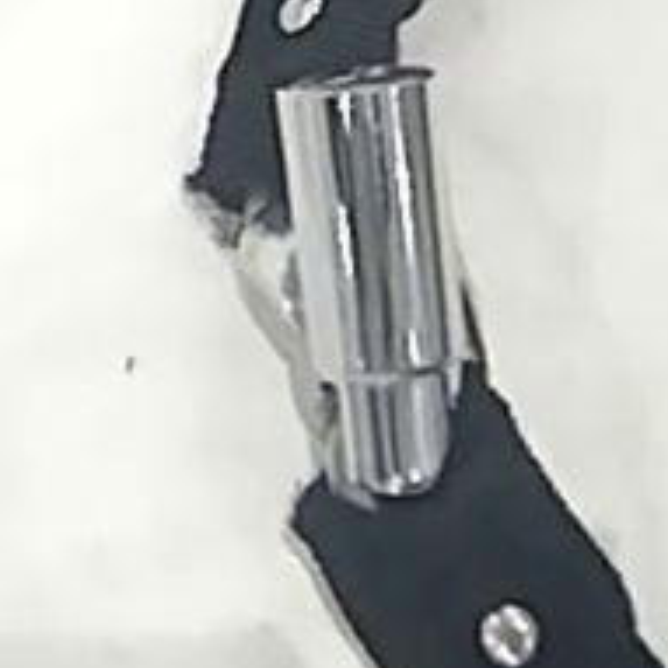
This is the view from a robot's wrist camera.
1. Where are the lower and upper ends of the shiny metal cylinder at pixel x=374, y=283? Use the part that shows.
x=399, y=498 and x=348, y=70
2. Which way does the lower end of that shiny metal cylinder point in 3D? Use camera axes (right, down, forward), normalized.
[0.12, 0.98, 0.17]
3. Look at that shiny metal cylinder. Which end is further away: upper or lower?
Lower
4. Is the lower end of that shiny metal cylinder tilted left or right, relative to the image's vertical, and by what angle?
Right by 7 degrees
